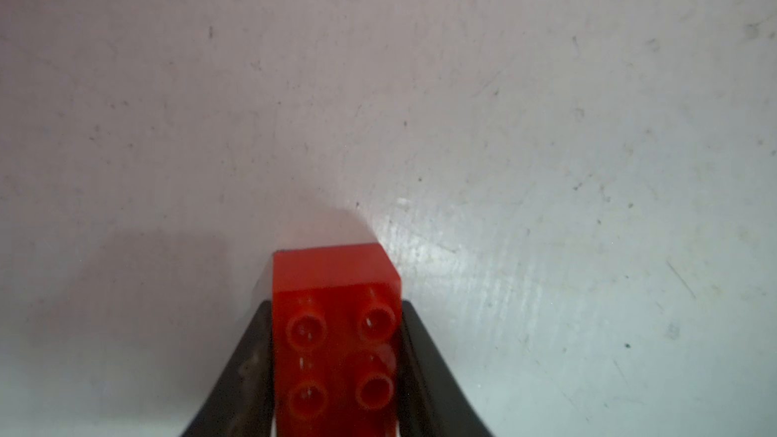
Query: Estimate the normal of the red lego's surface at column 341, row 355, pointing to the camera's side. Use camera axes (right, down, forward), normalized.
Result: x=0.30, y=0.26, z=-0.92
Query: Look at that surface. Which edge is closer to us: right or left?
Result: The left edge.
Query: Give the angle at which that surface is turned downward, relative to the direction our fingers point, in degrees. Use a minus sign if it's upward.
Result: -25
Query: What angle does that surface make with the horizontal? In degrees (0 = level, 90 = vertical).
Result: 6 degrees.
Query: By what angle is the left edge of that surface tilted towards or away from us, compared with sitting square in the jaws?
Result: 7 degrees towards us.
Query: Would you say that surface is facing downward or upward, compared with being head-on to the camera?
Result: Downward.
